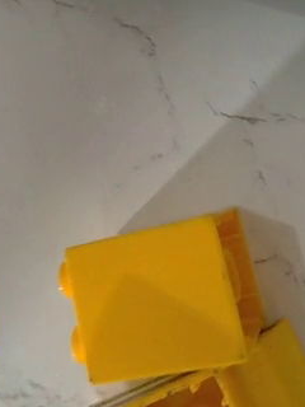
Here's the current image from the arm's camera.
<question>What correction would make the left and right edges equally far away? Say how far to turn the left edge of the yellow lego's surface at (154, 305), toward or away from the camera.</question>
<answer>Turn it 20 degrees toward the camera</answer>
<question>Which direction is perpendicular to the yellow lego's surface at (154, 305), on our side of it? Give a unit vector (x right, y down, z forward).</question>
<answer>(-0.33, 0.05, -0.94)</answer>
